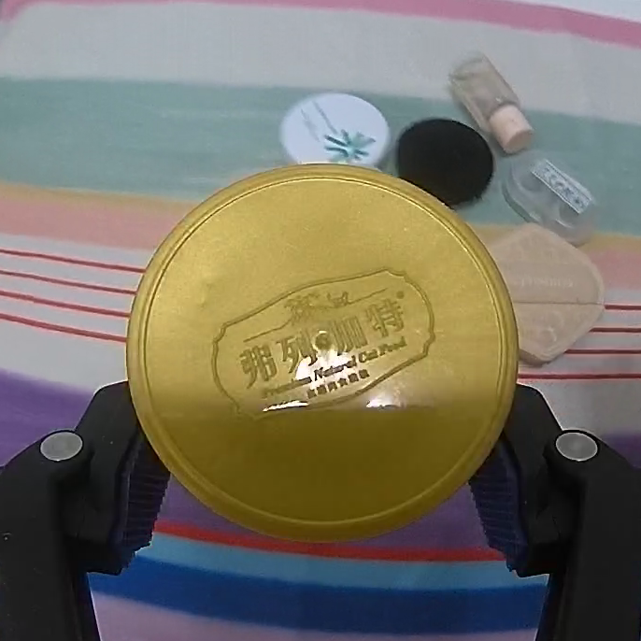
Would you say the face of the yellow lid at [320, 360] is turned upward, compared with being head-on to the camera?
Yes

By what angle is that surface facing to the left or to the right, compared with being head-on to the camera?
4° to the right

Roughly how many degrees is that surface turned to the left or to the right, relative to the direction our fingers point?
3° to the right

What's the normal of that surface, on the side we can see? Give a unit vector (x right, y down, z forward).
x=0.06, y=-0.22, z=-0.97

